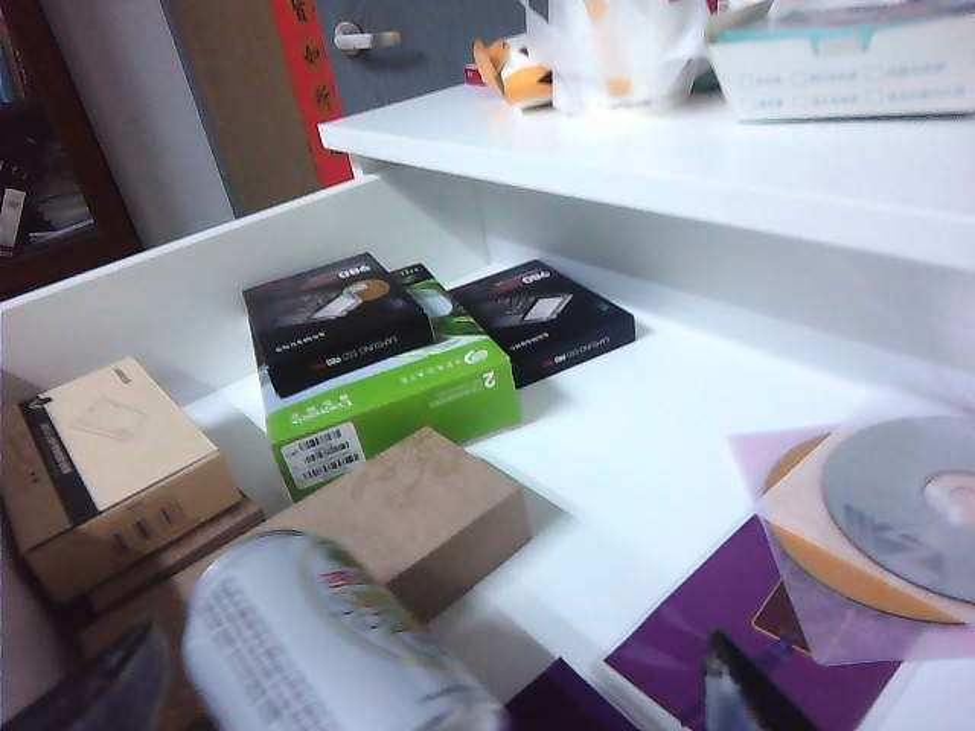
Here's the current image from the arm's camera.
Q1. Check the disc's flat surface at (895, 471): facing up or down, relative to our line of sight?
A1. up

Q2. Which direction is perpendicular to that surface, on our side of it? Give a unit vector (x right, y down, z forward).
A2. (-0.29, -0.88, -0.38)

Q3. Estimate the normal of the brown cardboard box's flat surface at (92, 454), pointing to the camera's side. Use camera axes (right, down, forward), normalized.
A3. (-0.15, -0.85, -0.50)

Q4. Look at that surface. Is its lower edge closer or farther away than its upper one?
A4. closer

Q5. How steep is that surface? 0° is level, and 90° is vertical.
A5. 2 deg

